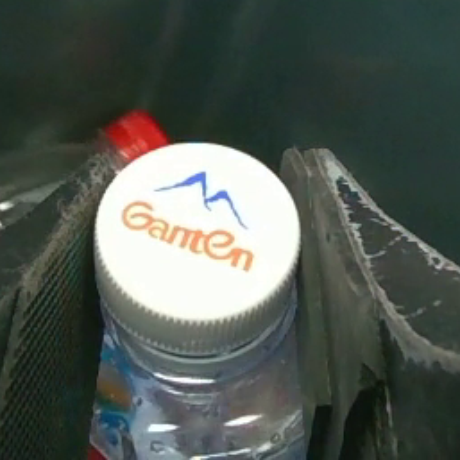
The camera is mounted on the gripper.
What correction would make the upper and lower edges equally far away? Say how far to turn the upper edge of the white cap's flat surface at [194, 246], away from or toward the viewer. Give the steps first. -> Normal (right, down, forward): x=0.01, y=-0.52, z=-0.85
Result: Turn it toward the viewer by 31 degrees.
